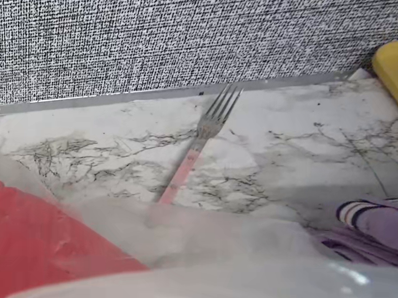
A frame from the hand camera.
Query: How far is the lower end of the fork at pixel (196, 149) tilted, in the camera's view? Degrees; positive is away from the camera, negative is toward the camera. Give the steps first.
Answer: Ends: lower (163, 204); upper (233, 85)
Axis, upper to lower (right, down, forward): (-0.30, 0.62, -0.72)
Result: -47
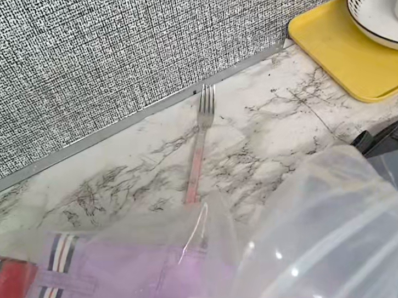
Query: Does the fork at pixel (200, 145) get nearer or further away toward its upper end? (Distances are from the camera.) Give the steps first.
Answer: Ends: upper (210, 84); lower (189, 204)
Axis, lower to upper (right, down, forward): (0.15, -0.80, 0.58)
Result: further away
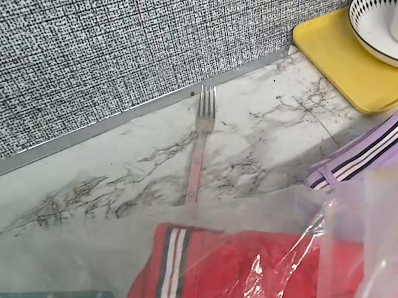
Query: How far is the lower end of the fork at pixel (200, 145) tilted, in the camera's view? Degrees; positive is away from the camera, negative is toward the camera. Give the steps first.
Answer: Ends: lower (189, 204); upper (211, 85)
Axis, upper to lower (right, down, forward): (-0.16, 0.78, -0.60)
Result: -38
